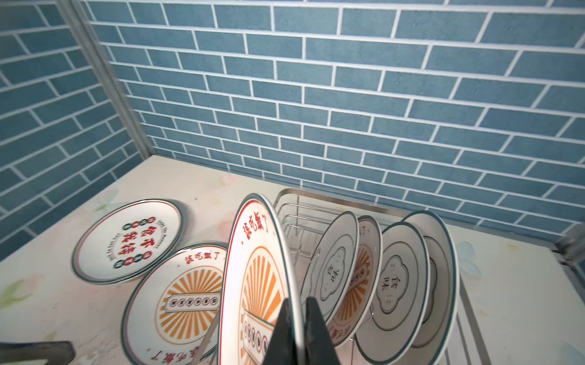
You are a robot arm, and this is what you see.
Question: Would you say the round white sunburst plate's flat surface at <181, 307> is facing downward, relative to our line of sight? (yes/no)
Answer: No

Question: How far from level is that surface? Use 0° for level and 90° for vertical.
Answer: 1°

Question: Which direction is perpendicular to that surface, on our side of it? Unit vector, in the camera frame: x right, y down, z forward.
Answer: (0.00, -0.77, -0.63)

